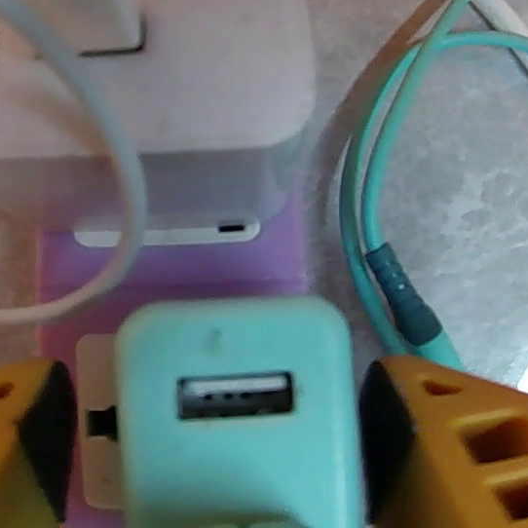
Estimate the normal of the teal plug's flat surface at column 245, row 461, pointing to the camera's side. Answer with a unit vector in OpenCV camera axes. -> x=0.03, y=-0.11, z=-0.99
